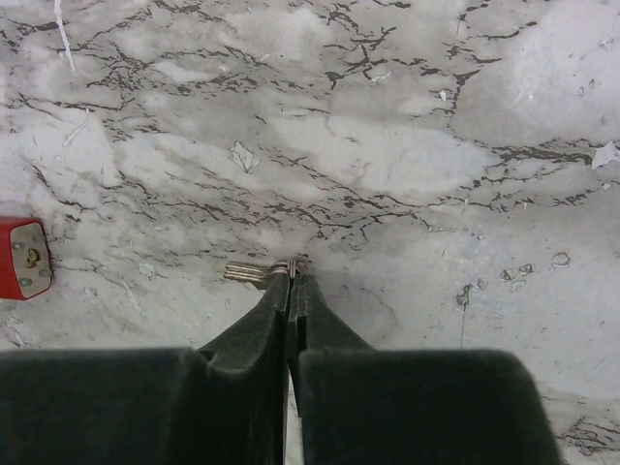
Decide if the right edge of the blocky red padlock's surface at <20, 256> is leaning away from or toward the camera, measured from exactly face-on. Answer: Away.
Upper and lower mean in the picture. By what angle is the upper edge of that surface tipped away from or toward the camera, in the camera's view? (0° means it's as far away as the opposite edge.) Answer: 5 degrees toward.
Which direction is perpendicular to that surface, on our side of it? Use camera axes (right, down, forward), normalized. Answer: [0.99, 0.04, -0.11]
